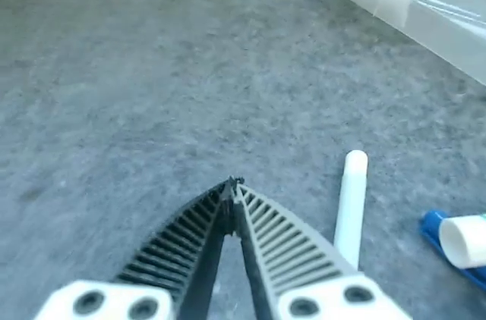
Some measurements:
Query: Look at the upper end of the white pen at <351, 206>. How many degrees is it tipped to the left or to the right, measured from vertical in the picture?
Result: right by 7°
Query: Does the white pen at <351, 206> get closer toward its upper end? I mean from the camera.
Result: no
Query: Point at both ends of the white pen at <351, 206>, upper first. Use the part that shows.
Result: <358, 150> and <344, 266>
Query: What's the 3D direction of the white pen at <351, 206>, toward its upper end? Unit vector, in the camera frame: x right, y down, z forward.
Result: (0.25, -0.91, 0.34)
